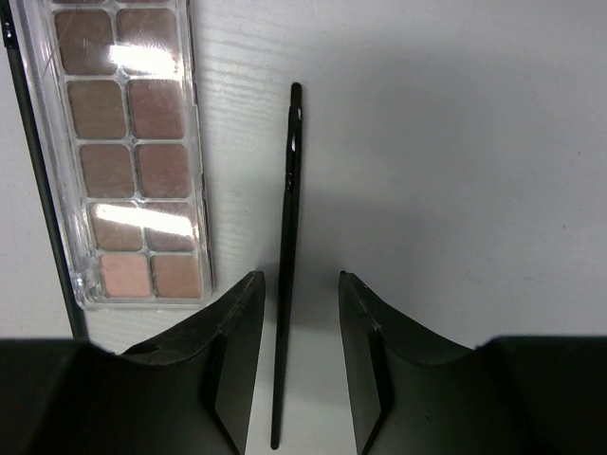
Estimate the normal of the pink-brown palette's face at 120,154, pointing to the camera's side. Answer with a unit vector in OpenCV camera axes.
[-0.05, 0.34, -0.94]

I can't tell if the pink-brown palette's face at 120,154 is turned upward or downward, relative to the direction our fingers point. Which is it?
Upward.

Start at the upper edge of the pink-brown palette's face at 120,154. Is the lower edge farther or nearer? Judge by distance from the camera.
Farther.

